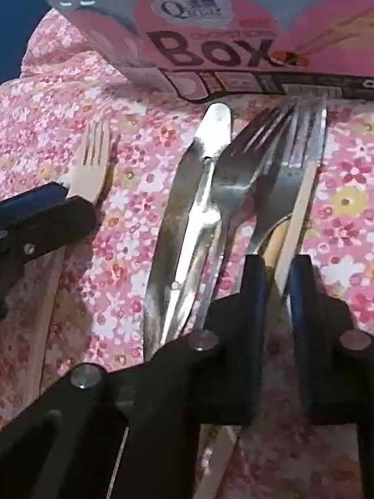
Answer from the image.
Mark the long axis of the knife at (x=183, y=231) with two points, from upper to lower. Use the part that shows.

(x=217, y=101) and (x=156, y=362)

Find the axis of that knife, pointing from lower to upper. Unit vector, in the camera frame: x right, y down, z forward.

x=0.22, y=-0.96, z=0.17

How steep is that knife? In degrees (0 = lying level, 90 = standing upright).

2°.

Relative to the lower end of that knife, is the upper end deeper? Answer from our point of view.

Yes.

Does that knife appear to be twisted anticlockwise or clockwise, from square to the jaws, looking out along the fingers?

Clockwise.

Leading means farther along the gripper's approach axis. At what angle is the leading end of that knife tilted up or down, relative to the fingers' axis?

51° up.

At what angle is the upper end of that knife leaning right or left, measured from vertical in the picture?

13° right.

